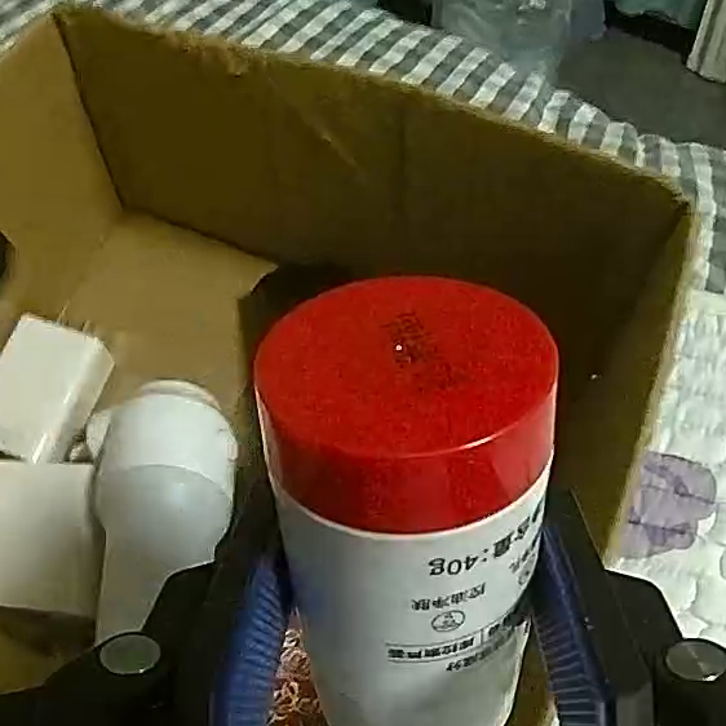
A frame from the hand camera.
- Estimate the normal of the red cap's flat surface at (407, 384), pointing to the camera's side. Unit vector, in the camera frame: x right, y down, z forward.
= (-0.07, -0.73, -0.67)
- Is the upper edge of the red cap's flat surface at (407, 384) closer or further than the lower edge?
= further
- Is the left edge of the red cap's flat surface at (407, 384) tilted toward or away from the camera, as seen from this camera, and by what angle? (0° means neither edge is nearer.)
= 3° away from the camera
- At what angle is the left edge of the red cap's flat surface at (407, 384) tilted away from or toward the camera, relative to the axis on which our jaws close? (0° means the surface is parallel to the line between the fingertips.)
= 2° away from the camera
